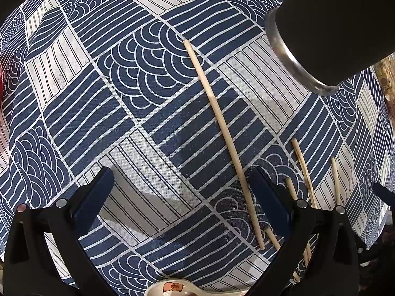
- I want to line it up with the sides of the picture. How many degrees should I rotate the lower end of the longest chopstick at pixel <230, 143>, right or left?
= turn it 20 deg left
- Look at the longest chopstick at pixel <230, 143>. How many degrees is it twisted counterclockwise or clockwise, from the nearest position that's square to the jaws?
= 22 deg counterclockwise
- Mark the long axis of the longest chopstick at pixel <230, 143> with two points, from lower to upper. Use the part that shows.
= <262, 250> and <184, 39>
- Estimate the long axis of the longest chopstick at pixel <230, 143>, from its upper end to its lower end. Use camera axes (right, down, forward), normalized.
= (0.35, 0.93, 0.05)
